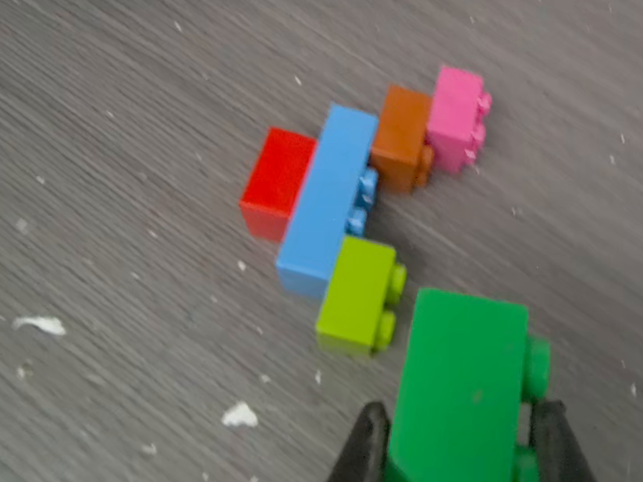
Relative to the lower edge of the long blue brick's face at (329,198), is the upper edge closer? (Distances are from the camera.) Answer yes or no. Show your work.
Normal (right, down, forward): [-0.10, -0.30, -0.95]
Result: No
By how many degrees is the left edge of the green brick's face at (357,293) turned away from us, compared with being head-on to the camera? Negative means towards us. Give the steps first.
Normal (right, down, forward): [-0.06, -0.30, -0.95]
Result: 0
